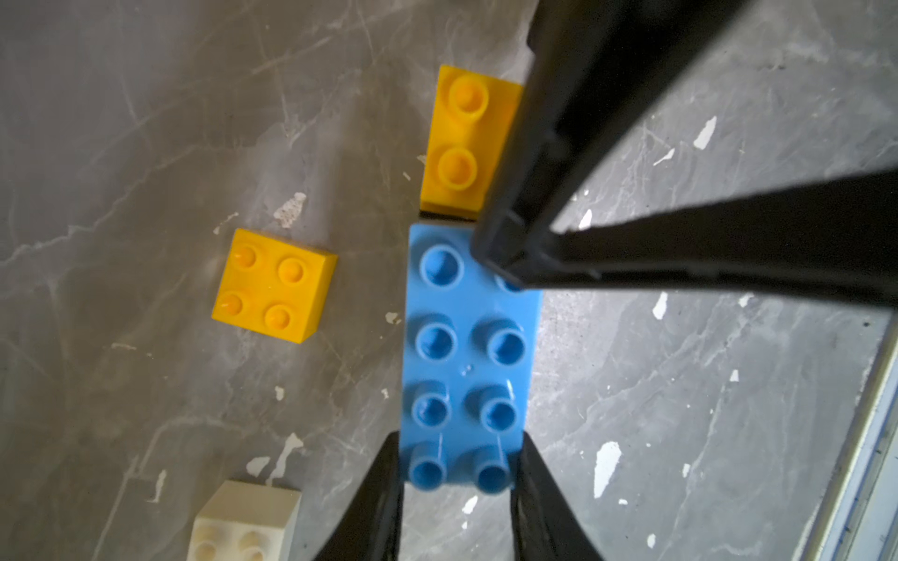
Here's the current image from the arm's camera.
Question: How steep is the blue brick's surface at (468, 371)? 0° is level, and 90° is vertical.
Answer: 9 deg

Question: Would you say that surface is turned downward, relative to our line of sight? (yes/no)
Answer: yes

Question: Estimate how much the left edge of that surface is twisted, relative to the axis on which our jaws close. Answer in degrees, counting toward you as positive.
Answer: 1

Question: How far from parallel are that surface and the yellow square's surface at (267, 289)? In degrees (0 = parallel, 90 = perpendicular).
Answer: 7 deg

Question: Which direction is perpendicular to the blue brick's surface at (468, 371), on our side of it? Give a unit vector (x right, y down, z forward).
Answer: x=0.01, y=0.19, z=-0.98

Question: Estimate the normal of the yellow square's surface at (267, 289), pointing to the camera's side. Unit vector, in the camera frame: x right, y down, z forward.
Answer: x=0.11, y=0.12, z=-0.99

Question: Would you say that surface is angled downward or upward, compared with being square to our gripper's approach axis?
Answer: up

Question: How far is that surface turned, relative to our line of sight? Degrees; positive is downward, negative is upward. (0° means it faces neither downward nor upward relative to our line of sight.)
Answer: 9

